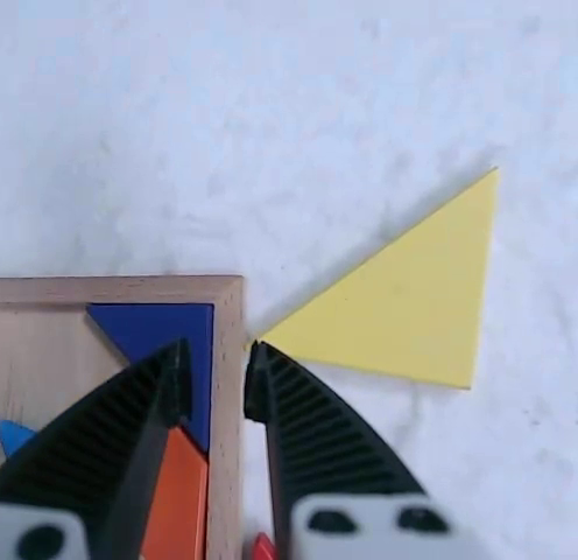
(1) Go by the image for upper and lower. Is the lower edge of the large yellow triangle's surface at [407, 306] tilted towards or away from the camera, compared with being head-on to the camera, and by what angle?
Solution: Towards by 5°
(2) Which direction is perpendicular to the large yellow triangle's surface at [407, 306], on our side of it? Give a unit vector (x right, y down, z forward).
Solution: x=-0.09, y=-0.14, z=-0.99
